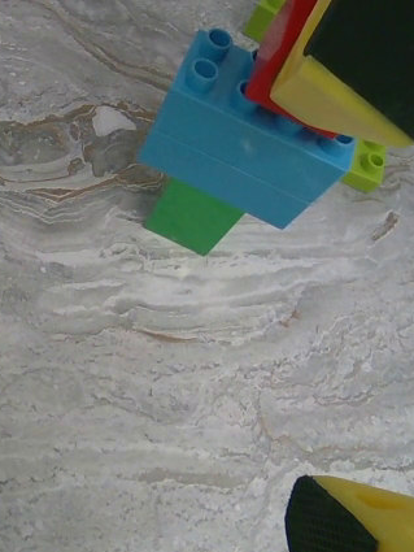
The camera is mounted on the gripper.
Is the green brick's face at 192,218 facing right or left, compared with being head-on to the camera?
left

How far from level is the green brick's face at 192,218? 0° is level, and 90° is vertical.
86 deg

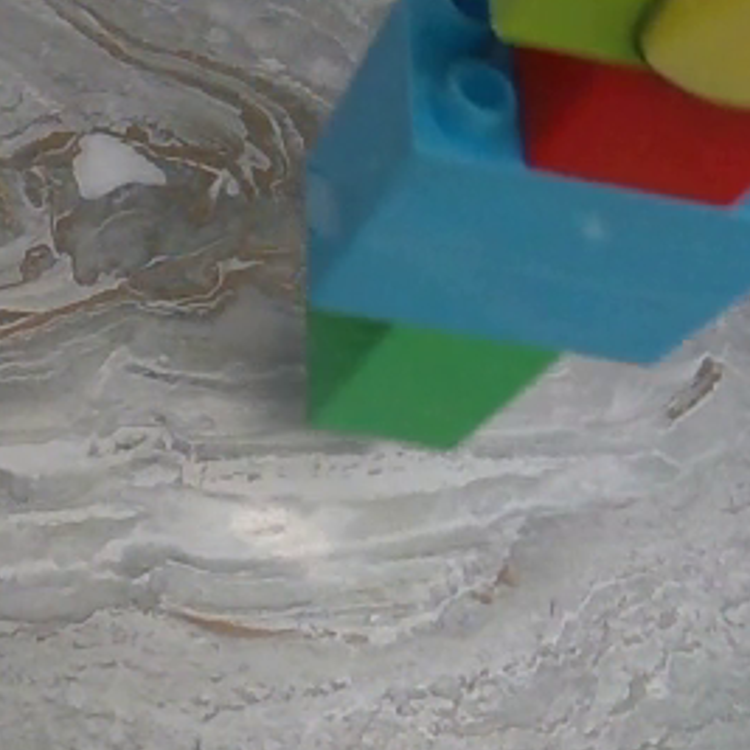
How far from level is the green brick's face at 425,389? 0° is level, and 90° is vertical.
85 deg

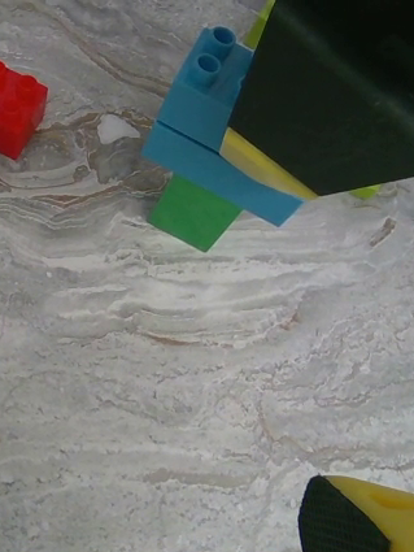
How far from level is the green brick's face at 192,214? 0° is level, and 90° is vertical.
89 deg

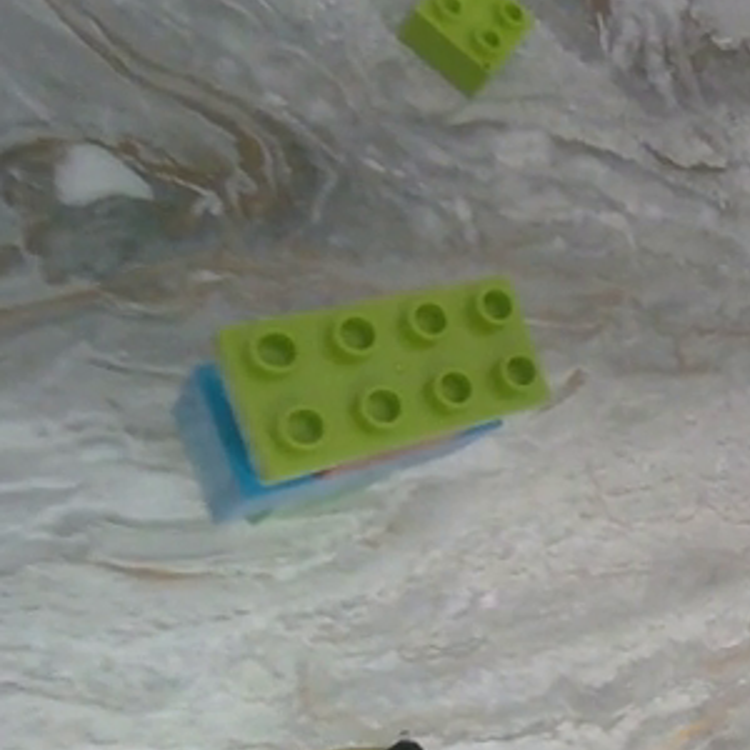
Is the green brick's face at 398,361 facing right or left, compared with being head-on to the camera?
right

